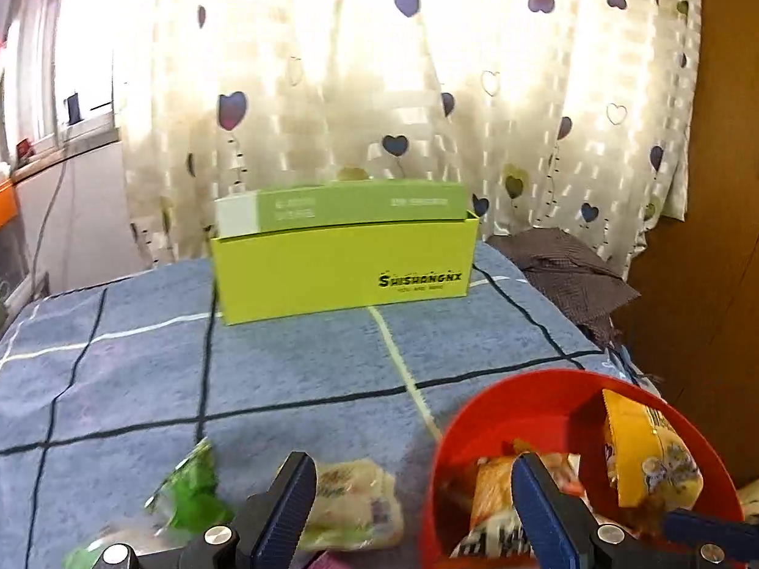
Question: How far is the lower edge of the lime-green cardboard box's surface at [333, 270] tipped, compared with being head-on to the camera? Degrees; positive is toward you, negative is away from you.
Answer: -27

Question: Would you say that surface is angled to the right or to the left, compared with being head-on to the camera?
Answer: right

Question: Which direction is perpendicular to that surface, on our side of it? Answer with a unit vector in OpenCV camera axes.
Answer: [0.26, 0.48, -0.84]

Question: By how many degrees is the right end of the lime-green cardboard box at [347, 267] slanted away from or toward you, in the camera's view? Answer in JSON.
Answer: {"direction": "away", "degrees": 11}

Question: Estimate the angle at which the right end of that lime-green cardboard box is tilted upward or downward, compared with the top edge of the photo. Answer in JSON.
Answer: {"direction": "up", "degrees": 6}

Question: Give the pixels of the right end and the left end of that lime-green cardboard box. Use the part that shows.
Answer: [480, 258] and [215, 286]

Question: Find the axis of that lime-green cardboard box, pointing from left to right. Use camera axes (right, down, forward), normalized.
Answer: [0.96, -0.10, 0.25]

